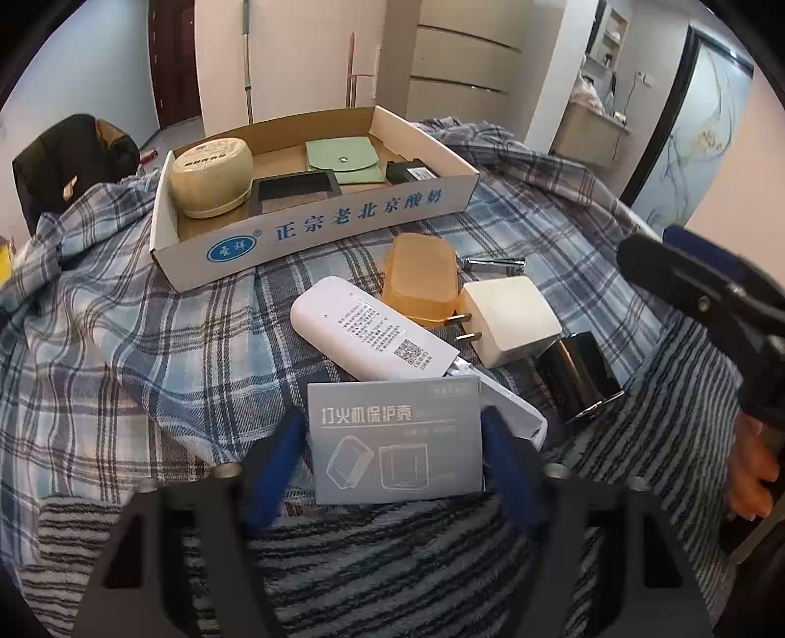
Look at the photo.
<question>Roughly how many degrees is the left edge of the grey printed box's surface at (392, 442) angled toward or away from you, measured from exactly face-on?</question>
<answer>0°</answer>
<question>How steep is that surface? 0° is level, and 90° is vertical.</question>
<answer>19°</answer>
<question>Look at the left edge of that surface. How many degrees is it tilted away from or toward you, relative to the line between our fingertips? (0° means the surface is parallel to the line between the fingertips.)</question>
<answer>0°</answer>
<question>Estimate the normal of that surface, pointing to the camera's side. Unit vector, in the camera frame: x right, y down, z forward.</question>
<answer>x=0.01, y=-0.31, z=-0.95</answer>
